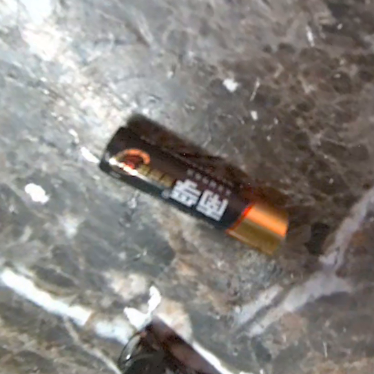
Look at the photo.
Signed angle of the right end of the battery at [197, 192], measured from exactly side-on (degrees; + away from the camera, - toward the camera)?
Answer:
5
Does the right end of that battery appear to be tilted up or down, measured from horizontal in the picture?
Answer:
Down
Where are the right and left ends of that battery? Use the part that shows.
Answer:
[283, 239] and [107, 145]
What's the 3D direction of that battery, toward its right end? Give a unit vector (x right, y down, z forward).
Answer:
(0.89, 0.45, 0.06)
